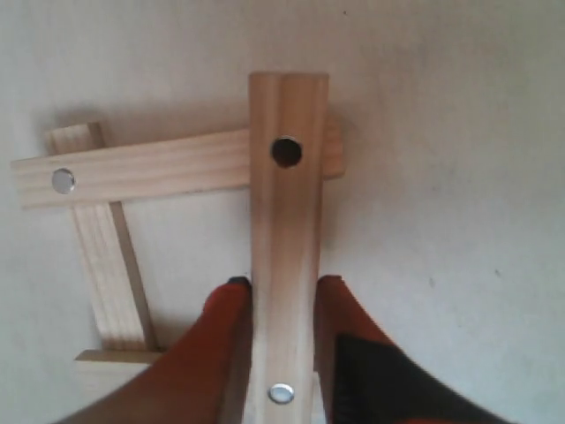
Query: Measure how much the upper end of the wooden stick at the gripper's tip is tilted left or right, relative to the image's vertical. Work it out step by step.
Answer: Ends: upper <285, 73>; lower <283, 423>
Result: 0°
